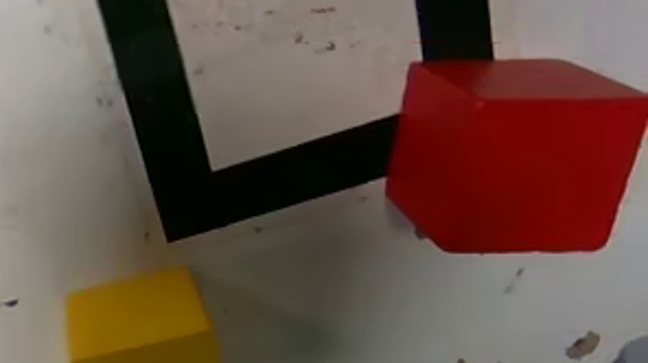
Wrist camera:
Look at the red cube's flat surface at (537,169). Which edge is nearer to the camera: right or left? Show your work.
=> Normal (right, down, forward): x=0.22, y=0.37, z=-0.90
Result: the left edge
